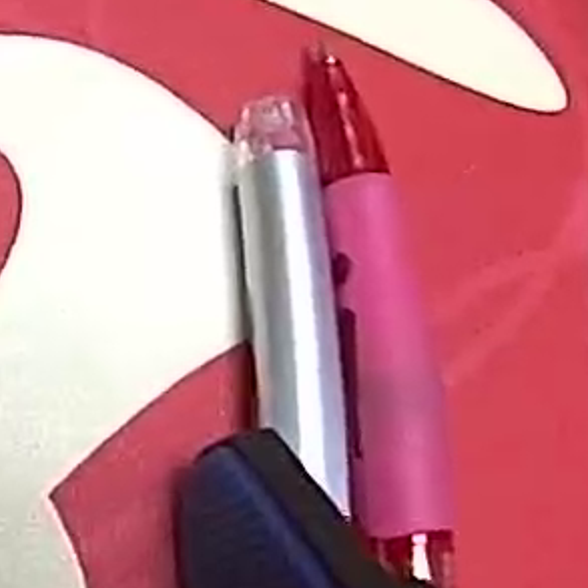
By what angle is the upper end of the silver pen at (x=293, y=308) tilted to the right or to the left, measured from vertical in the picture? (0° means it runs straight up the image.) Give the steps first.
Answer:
Ends: upper (x=258, y=101); lower (x=315, y=517)
Result: To the left by 8°
